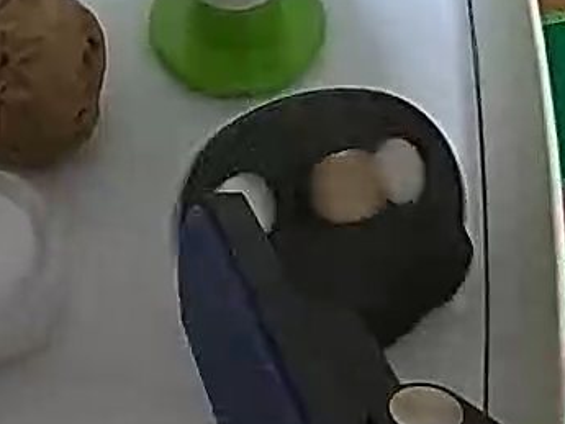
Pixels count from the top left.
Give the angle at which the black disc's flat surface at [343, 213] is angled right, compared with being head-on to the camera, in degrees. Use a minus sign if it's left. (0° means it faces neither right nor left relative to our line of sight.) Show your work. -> Normal (right, down, forward): x=0.15, y=-0.17, z=-0.97
Result: 12
